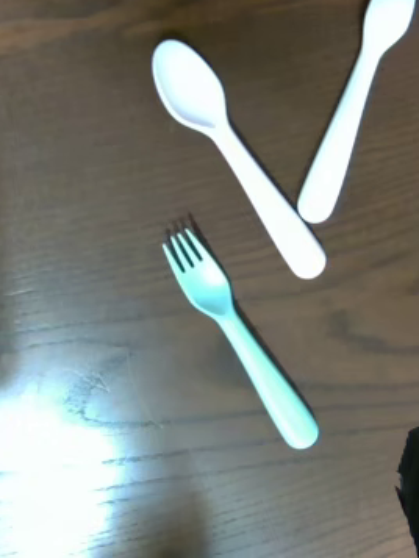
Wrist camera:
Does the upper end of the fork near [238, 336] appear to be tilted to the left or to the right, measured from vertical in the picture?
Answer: To the left.
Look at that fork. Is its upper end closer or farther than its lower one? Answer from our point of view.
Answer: Closer.
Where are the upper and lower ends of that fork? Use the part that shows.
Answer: [171, 234] and [310, 446]
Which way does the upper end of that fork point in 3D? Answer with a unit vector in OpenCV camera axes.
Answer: [-0.53, -0.82, -0.22]
